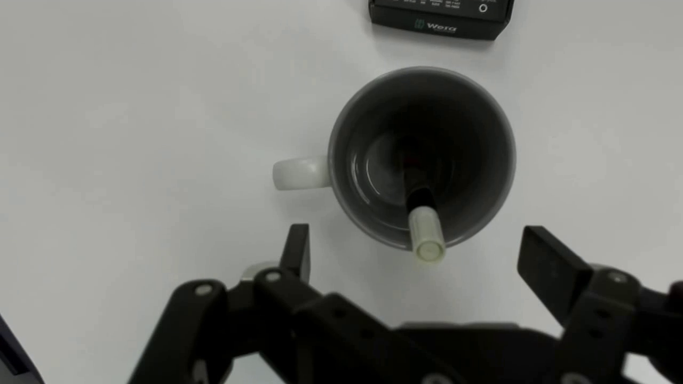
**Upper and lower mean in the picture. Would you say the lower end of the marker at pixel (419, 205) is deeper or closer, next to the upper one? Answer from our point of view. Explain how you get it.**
Ends: lower (431, 262); upper (408, 148)
Axis, upper to lower (right, down, forward): x=-0.08, y=0.46, z=-0.88
Result: Closer

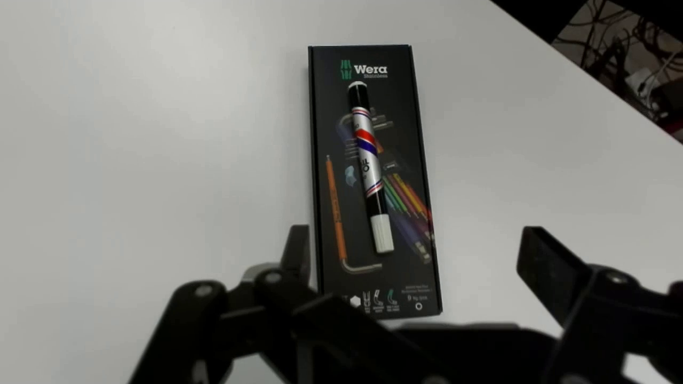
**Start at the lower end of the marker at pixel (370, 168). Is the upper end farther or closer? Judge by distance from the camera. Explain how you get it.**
Ends: upper (356, 81); lower (384, 252)
Axis, lower to upper (right, down, forward): x=-0.14, y=-0.95, z=0.27
Result: Farther

